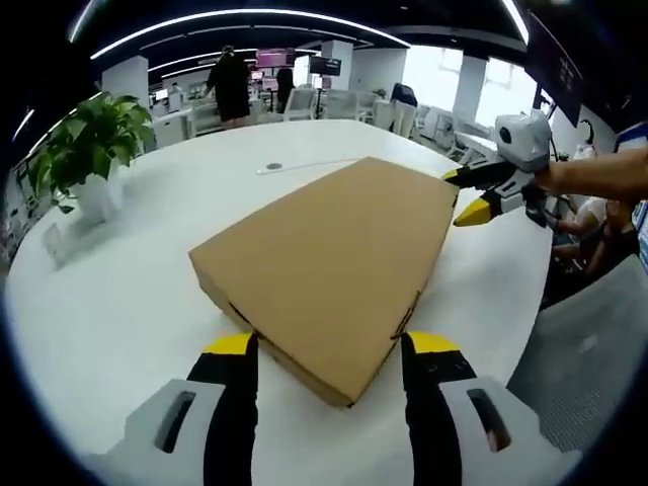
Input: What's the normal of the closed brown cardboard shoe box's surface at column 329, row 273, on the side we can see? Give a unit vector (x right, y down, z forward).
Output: (0.01, -0.75, -0.67)
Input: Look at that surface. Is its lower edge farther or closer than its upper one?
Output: Closer
